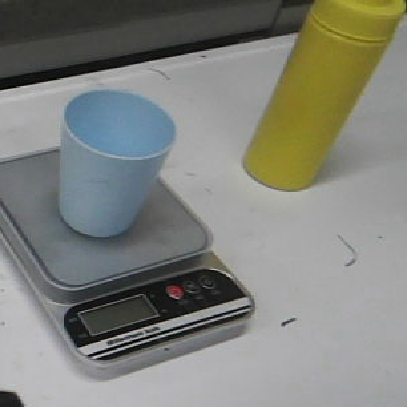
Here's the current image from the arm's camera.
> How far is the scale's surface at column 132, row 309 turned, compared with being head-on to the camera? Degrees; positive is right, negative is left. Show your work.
Normal (right, down, forward): [0.36, -0.67, -0.65]
Result: 21
